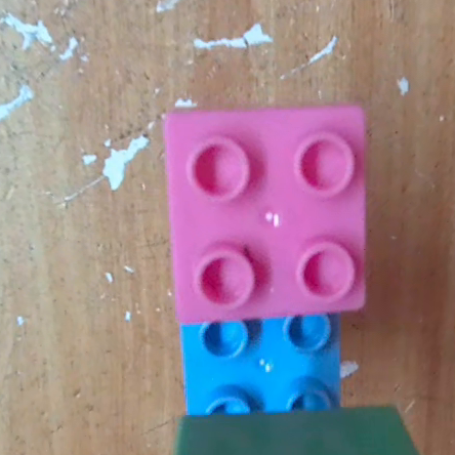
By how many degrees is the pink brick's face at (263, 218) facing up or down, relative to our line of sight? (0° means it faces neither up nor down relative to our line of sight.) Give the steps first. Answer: Normal (right, down, forward): x=0.03, y=0.13, z=-0.99
Result: Down by 7 degrees.
